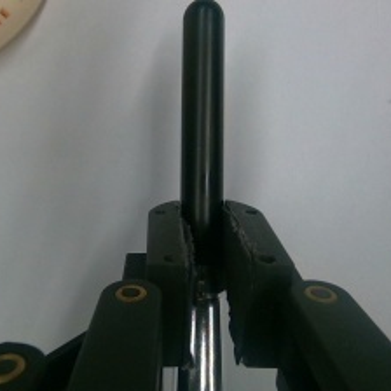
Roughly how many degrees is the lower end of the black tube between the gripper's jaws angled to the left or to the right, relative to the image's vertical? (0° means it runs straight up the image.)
0 deg.
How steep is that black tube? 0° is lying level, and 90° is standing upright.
9 deg.
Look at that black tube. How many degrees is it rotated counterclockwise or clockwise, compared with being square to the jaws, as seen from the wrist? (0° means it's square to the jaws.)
0 deg.
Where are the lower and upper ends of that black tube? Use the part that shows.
x=203, y=264 and x=205, y=0
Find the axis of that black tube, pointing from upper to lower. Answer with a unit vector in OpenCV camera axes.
[-0.01, 1.00, 0.06]
